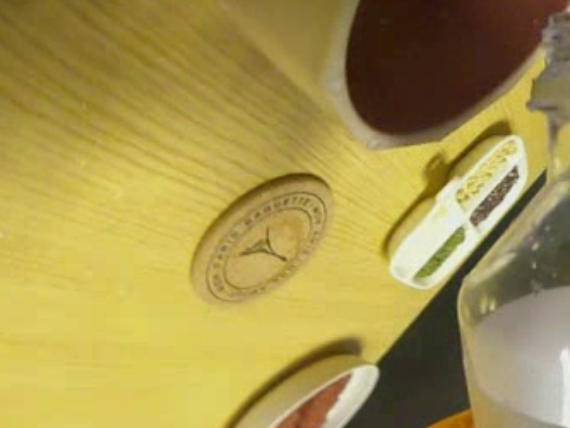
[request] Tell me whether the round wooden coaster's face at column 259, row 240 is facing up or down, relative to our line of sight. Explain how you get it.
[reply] Normal (right, down, forward): [0.62, 0.56, -0.55]
Result: down
